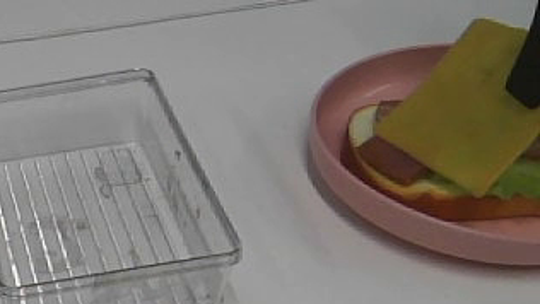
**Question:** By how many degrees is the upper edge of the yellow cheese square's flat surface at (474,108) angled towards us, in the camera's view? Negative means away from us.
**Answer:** -8

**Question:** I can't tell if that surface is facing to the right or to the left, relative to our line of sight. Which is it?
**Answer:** left

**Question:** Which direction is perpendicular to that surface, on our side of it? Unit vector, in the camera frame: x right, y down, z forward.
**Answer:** (-0.46, -0.10, -0.88)

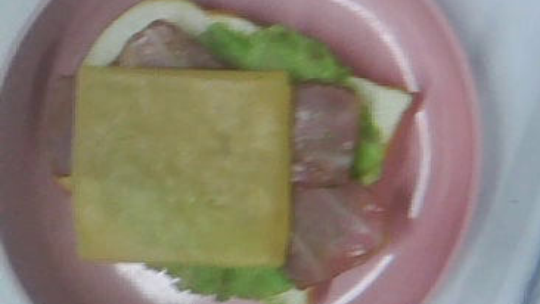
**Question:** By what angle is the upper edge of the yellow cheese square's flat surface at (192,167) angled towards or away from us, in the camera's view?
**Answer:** towards by 6 deg

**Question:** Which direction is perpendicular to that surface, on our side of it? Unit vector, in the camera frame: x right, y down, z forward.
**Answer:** (-0.19, 0.08, -0.98)

